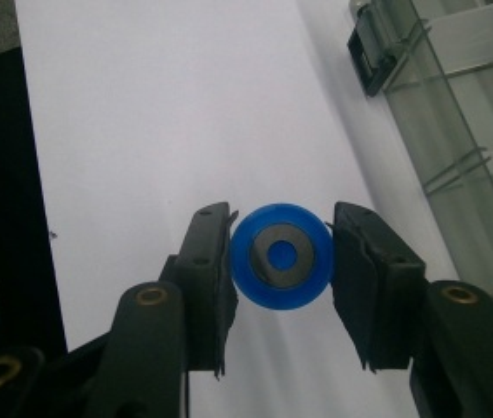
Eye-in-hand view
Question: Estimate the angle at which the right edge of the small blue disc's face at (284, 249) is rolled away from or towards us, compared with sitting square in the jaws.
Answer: Away by 1 deg

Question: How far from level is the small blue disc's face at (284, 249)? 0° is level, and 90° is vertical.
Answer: 5 deg

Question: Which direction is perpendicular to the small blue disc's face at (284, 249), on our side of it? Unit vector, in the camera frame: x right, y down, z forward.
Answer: (0.03, -0.17, -0.98)

